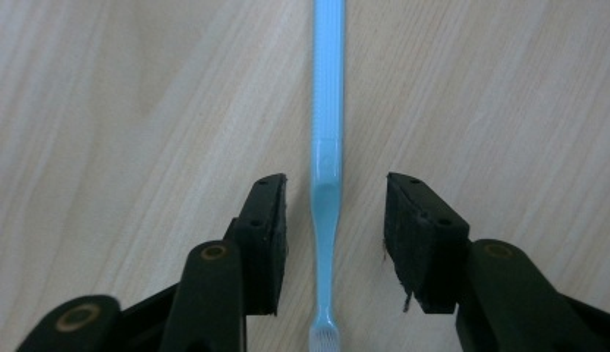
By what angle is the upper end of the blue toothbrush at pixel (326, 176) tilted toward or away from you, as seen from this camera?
2 degrees toward me
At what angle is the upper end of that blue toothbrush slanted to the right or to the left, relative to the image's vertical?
2 degrees to the right
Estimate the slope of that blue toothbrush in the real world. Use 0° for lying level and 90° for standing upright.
2 degrees
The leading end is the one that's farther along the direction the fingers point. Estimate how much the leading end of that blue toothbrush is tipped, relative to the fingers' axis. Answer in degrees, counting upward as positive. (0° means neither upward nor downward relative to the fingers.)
73
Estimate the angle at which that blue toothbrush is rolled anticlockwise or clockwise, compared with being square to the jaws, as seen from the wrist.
1 degree clockwise
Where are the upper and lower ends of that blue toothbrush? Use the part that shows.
(331, 0) and (322, 351)
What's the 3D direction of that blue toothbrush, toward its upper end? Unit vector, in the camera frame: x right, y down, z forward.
[0.02, -1.00, -0.03]
